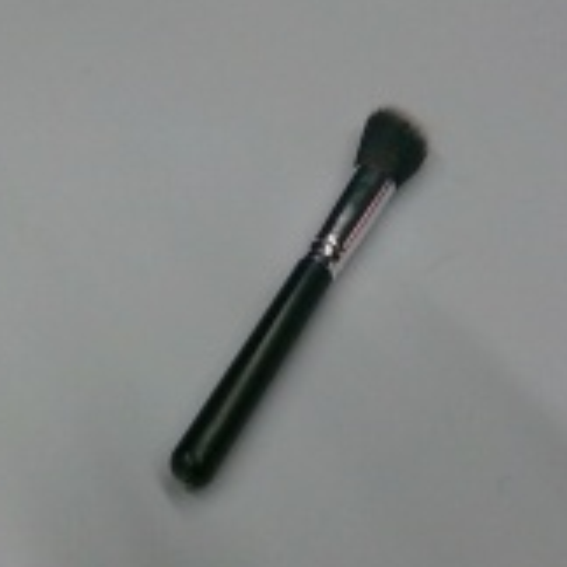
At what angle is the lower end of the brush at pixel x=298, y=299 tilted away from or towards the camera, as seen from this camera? Towards the camera by 37°
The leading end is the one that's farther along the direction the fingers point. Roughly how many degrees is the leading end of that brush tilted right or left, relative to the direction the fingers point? Right by 35°
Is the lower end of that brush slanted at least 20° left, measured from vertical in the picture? Yes
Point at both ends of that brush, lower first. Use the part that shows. x=181, y=483 and x=410, y=121
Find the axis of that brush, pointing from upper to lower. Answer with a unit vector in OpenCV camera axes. x=-0.46, y=0.69, z=-0.56
